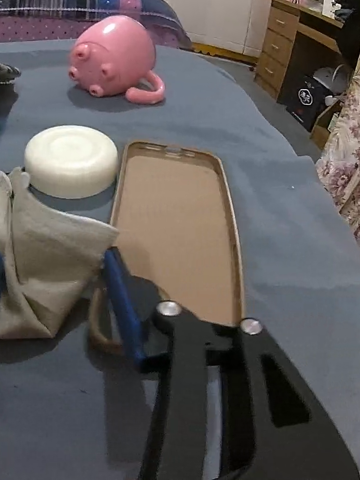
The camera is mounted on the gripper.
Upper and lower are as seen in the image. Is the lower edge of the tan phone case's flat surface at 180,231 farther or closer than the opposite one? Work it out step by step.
Normal (right, down, forward): x=0.30, y=-0.58, z=-0.76
Result: Closer

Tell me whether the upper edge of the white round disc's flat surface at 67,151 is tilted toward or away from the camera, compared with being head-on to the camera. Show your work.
Normal (right, down, forward): x=0.27, y=-0.60, z=-0.75
Result: Away from the camera

